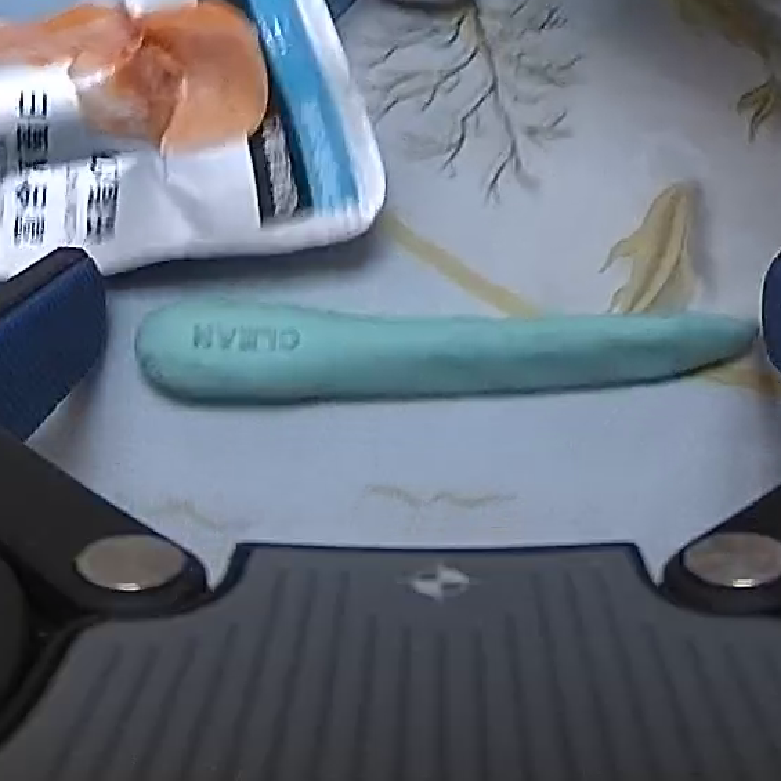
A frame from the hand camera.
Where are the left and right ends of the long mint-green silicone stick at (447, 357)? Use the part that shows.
(137, 352) and (757, 340)

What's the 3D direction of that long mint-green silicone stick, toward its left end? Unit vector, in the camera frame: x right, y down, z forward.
(-1.00, 0.01, -0.07)

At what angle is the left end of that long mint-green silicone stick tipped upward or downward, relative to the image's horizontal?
1 degree downward

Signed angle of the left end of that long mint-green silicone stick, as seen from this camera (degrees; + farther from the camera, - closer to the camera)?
-8

